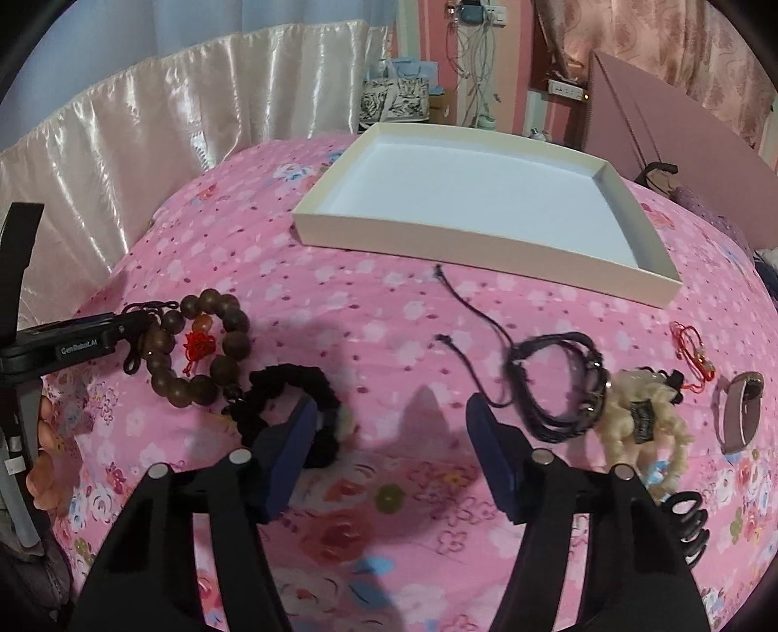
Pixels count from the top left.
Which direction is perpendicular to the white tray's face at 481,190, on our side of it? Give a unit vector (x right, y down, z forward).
x=-0.06, y=-0.58, z=-0.81
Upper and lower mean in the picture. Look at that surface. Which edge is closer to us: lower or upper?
The lower edge
